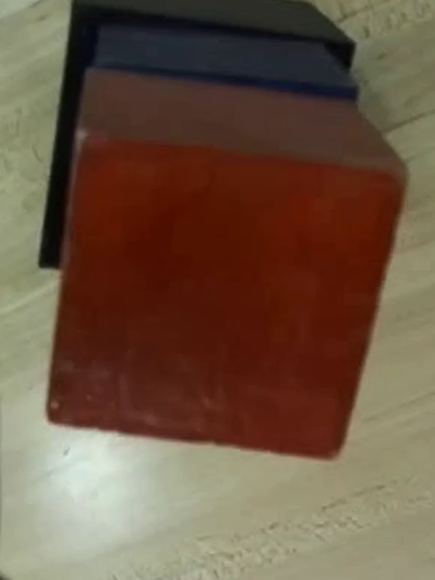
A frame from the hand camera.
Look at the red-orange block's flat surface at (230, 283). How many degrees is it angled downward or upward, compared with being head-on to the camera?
23° downward
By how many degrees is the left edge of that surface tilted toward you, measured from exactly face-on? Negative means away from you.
4
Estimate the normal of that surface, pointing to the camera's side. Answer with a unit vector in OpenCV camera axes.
[0.06, 0.39, -0.92]
